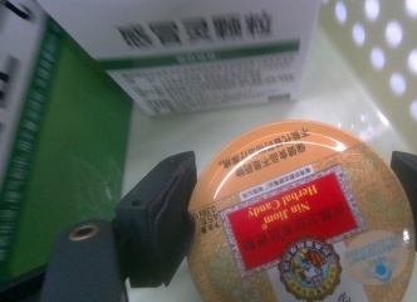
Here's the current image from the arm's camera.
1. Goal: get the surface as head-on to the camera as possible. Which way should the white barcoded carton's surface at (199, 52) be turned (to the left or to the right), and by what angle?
turn it 1° left
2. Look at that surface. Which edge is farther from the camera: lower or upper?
lower
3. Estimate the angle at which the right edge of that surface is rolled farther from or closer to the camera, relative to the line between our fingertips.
7° farther
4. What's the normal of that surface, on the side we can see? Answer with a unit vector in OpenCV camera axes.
[0.05, 0.95, -0.32]
